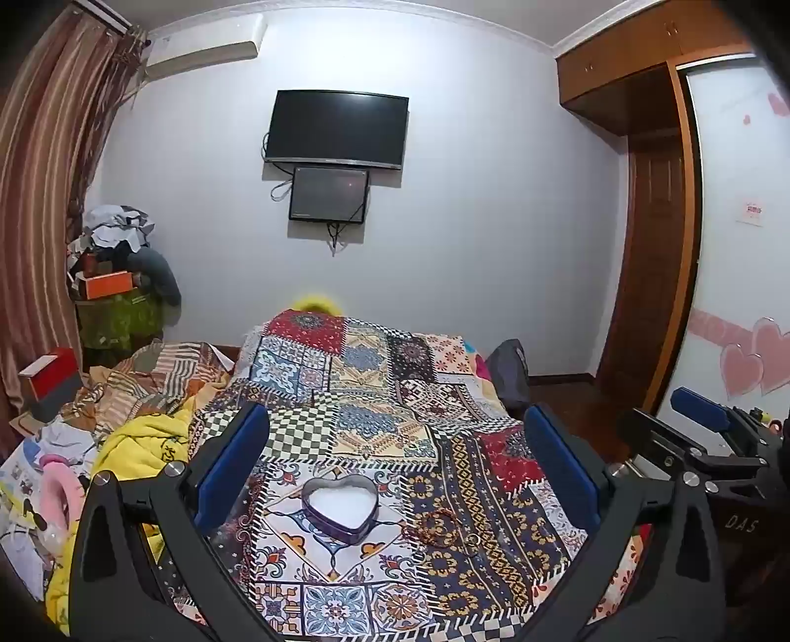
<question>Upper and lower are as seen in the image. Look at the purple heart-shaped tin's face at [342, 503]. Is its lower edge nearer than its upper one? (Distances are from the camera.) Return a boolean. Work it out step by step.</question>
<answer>Normal (right, down, forward): (0.04, -0.99, -0.16)
Result: True</answer>
